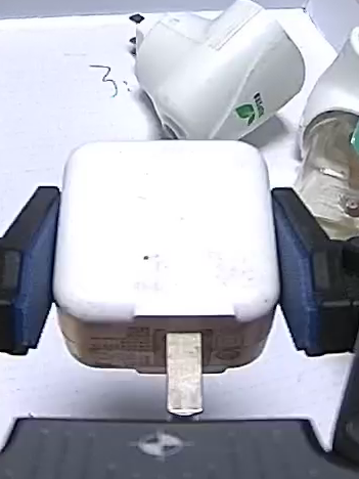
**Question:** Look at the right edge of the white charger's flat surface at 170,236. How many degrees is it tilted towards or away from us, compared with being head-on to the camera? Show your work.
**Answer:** Normal (right, down, forward): [-0.03, -0.61, -0.79]
Result: 3° towards us

